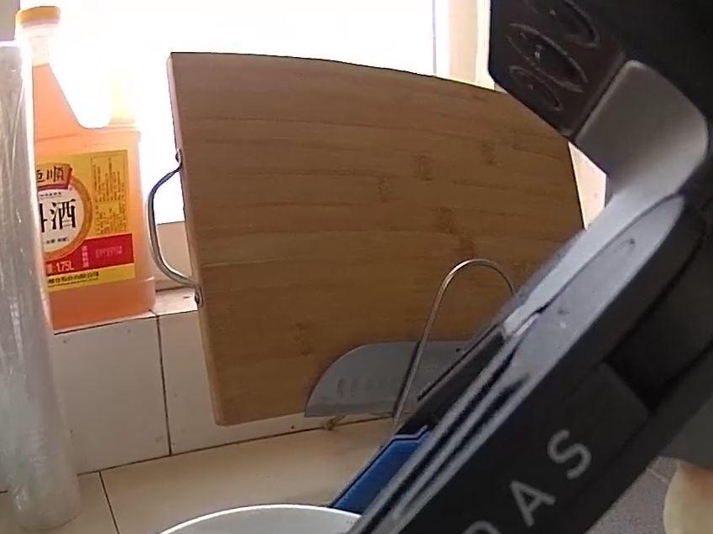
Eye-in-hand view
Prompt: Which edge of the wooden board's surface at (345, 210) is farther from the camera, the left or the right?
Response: Right

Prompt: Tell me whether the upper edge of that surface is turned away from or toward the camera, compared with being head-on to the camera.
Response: Away

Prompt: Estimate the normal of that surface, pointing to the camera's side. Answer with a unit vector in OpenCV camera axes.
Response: (0.51, -0.19, -0.84)

